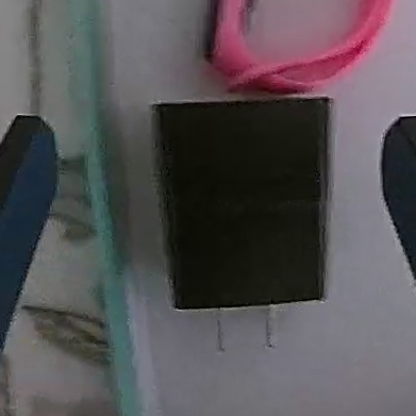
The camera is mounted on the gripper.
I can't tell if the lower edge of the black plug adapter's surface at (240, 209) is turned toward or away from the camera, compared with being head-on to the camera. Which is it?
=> Away from the camera
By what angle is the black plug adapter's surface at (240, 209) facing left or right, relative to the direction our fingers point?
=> 2° right
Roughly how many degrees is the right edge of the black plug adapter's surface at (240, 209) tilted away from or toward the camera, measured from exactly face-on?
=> 5° away from the camera
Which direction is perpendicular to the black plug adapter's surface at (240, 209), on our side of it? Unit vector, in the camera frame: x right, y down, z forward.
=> x=0.04, y=0.19, z=-0.98
